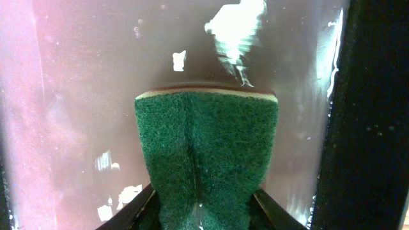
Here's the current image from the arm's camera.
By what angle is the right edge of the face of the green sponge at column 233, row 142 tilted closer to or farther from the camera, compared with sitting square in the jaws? Closer by 4 degrees.
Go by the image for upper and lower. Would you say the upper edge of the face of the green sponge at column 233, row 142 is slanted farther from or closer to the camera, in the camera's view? Closer.
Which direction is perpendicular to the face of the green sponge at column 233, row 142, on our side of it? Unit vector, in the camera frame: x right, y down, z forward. (-0.07, 0.23, -0.97)
